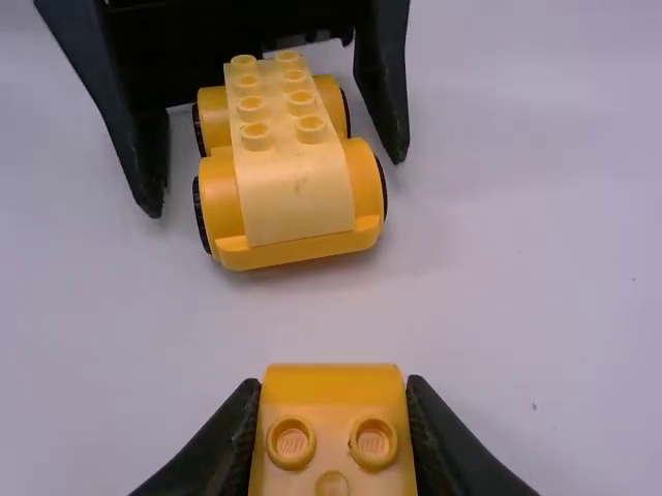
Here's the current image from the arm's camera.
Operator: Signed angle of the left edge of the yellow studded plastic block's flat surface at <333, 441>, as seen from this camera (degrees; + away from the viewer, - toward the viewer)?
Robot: 0
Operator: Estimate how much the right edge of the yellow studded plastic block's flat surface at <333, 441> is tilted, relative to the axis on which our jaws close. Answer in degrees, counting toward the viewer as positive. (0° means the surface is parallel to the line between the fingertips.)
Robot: -1
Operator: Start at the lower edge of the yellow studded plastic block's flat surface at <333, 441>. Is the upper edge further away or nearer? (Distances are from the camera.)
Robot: Further away
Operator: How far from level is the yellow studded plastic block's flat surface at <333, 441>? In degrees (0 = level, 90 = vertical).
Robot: 2°
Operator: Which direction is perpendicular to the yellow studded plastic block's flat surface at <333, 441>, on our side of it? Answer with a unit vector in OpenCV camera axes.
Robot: [0.00, -0.64, -0.77]
